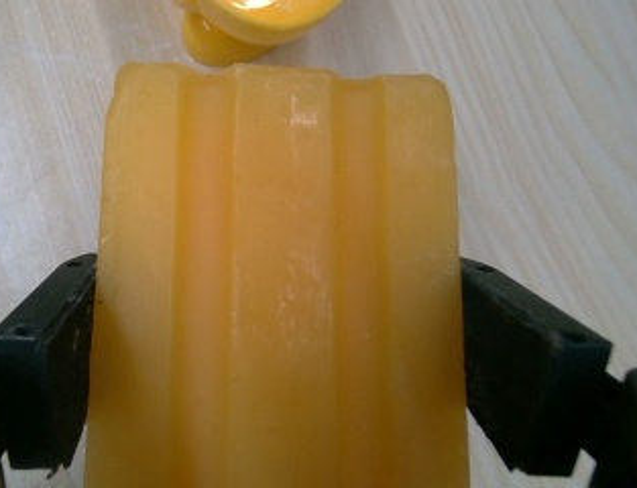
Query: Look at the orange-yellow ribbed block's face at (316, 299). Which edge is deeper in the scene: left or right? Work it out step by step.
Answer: Normal (right, down, forward): (0.25, -0.10, -0.96)
Result: right
